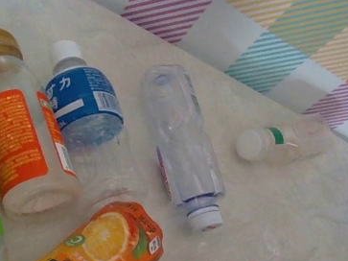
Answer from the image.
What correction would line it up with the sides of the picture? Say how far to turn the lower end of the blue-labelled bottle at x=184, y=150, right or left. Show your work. Ends: lower x=205, y=230; upper x=161, y=63
Result: turn it 15 degrees left
